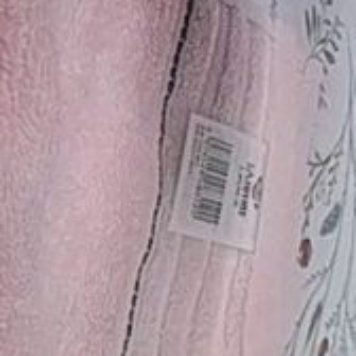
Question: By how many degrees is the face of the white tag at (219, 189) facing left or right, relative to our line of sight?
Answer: Right by 53 deg

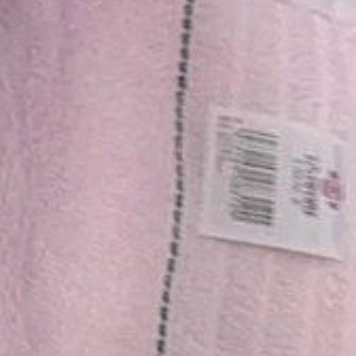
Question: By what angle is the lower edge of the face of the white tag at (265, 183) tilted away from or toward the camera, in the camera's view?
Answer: Toward by 15 deg

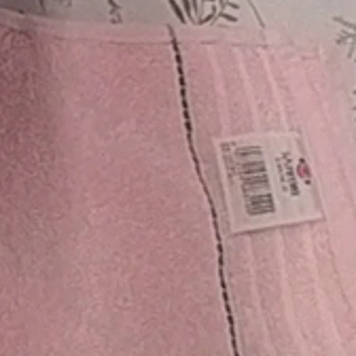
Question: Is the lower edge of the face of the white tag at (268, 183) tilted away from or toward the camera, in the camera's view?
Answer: Toward

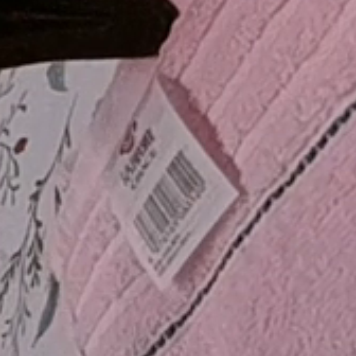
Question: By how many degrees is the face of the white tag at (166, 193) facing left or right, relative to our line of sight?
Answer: Left by 46 deg

